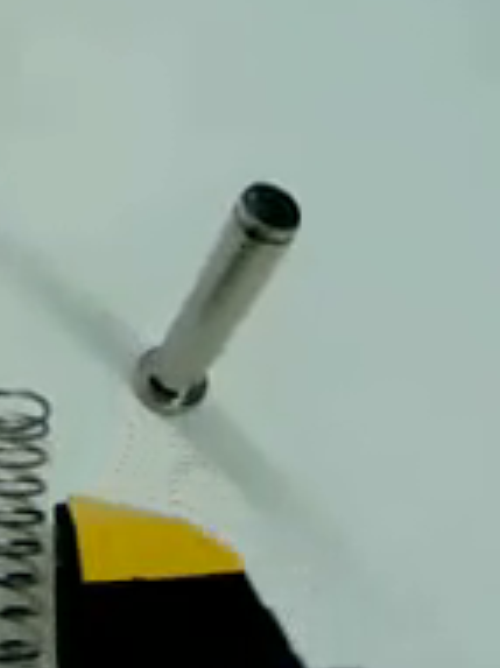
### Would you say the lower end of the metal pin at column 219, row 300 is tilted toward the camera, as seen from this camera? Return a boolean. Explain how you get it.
Ends: lower column 151, row 408; upper column 282, row 189
Axis, upper to lower (right, down, forward): (-0.38, 0.55, 0.74)
Result: False

